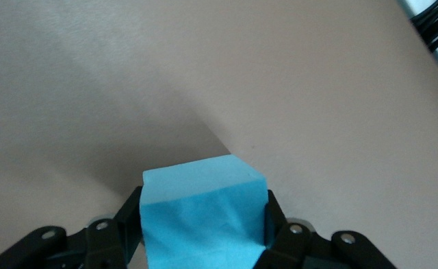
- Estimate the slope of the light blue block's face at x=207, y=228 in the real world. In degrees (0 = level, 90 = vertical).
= 5°
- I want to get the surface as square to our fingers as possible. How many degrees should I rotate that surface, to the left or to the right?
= turn it to the left by 13°
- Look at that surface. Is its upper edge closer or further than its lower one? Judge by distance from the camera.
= closer
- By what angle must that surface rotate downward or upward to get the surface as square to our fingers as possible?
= turn it upward by 2°
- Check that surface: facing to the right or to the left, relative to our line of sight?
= to the right
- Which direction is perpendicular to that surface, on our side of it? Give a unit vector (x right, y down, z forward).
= (0.21, 0.21, -0.95)
